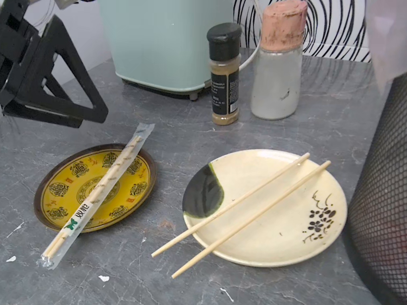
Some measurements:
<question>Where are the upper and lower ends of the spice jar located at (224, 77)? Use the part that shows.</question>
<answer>(224, 23) and (225, 125)</answer>
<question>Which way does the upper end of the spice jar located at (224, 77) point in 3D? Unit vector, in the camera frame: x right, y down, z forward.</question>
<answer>[-0.09, -0.80, -0.59]</answer>
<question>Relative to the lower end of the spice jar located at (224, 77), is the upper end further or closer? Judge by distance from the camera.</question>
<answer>closer</answer>
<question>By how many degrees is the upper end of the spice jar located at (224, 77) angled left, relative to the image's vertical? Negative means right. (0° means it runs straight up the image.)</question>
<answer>1</answer>
